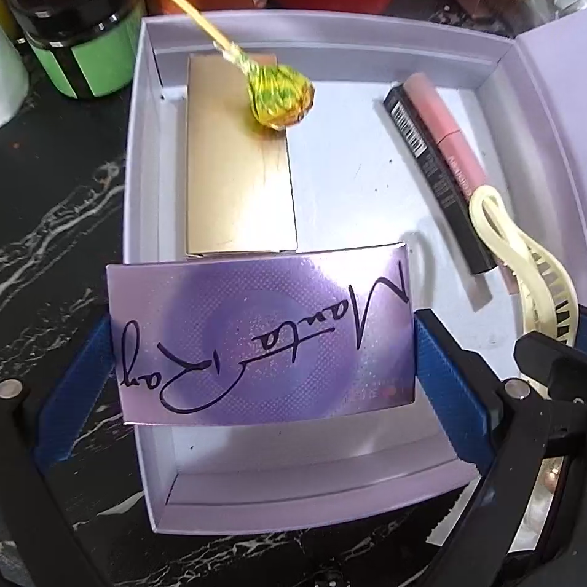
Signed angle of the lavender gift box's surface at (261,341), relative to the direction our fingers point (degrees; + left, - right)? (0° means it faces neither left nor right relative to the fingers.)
1
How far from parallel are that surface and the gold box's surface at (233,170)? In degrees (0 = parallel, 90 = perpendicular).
9 deg
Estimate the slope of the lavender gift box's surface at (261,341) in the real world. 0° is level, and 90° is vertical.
8 deg
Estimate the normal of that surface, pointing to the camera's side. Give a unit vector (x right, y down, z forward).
x=0.09, y=0.06, z=-0.99
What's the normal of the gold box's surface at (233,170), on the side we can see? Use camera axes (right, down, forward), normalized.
x=0.16, y=-0.09, z=-0.98
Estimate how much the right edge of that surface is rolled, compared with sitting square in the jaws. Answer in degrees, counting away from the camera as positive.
3
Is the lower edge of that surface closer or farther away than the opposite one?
closer
